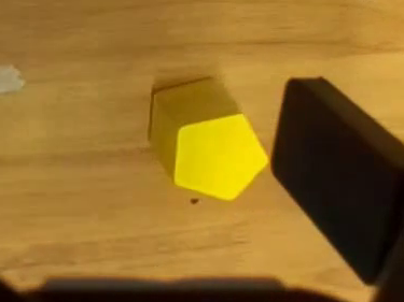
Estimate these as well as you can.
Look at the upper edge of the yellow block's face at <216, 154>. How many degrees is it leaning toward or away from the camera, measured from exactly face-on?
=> toward the camera by 29°
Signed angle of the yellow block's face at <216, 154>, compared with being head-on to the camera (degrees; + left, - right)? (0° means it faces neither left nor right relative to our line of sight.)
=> -20
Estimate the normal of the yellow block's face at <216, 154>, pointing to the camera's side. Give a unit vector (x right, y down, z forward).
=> [0.28, 0.47, -0.84]
